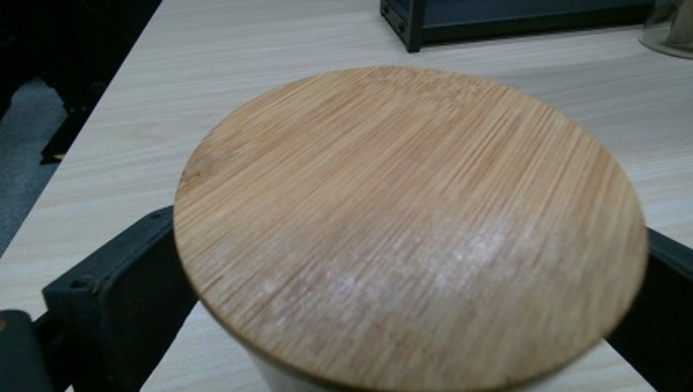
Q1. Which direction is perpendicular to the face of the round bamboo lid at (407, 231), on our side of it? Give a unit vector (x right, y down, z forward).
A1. (-0.04, -0.70, -0.71)

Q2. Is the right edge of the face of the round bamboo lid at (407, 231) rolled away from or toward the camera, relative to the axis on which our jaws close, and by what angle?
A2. 3 degrees toward

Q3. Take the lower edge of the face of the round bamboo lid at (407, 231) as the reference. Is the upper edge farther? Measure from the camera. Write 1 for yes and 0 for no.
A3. 1

